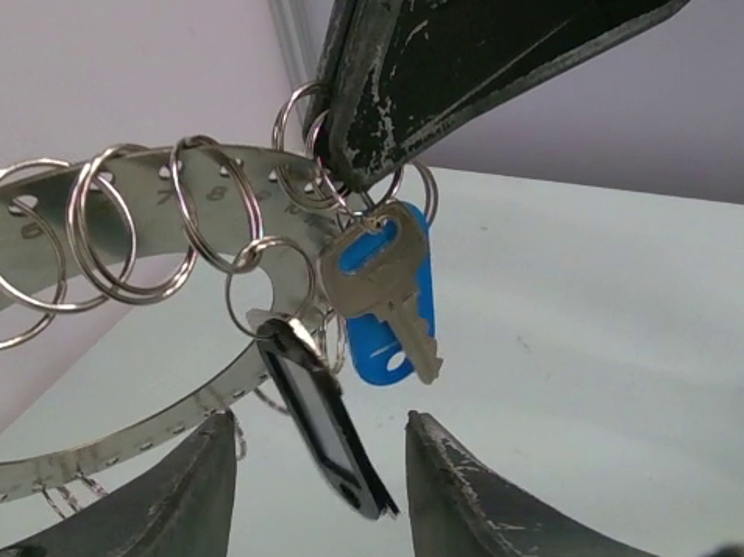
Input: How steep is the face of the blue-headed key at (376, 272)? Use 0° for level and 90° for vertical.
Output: 75°
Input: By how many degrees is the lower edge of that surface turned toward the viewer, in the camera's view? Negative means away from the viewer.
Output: -17
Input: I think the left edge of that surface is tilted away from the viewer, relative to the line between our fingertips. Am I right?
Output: no
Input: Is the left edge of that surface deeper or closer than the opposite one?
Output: closer
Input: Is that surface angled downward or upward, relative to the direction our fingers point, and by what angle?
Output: upward by 28°
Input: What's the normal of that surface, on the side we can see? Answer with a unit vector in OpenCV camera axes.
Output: x=0.42, y=0.27, z=-0.87
